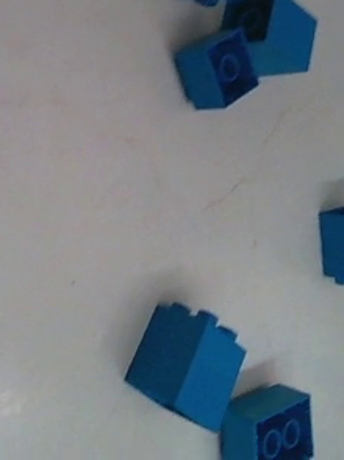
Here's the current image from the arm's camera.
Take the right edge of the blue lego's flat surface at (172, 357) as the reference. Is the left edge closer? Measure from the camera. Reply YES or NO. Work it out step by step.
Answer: Normal (right, down, forward): [-0.54, -0.48, -0.69]
Result: NO
